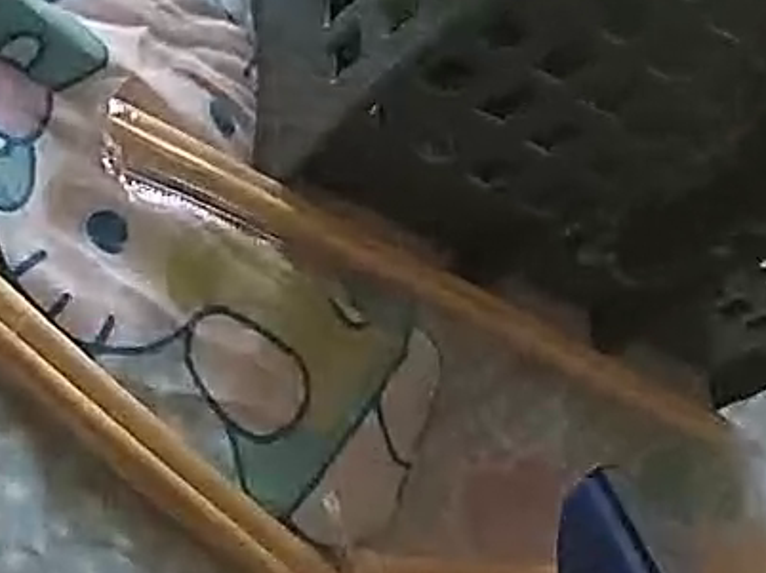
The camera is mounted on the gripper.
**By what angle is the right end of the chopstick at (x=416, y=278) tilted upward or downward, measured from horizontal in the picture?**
Down by 27°

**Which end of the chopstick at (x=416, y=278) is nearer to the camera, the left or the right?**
Left

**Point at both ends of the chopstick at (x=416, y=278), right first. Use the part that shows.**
(x=726, y=435) and (x=103, y=123)

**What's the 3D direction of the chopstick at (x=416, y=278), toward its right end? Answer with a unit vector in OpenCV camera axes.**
[0.71, 0.34, 0.62]

